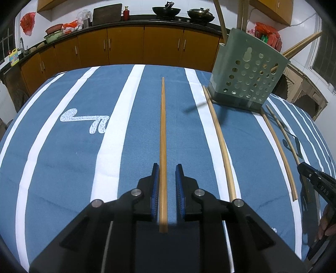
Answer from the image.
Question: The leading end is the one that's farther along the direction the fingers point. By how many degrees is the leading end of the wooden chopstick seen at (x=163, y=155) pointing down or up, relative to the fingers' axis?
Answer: Up by 36°.

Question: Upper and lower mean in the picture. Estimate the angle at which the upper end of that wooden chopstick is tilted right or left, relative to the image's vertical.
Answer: 0°.

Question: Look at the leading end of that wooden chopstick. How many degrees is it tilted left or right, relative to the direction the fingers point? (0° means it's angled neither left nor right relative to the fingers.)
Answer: Left by 1°.

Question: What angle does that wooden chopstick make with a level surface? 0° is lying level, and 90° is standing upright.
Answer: 1°.

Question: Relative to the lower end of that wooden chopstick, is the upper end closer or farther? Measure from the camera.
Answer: Farther.

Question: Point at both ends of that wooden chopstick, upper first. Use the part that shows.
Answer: (x=163, y=77) and (x=163, y=233)

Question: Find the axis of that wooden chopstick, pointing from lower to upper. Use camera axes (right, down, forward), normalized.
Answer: [-0.02, -0.77, 0.63]

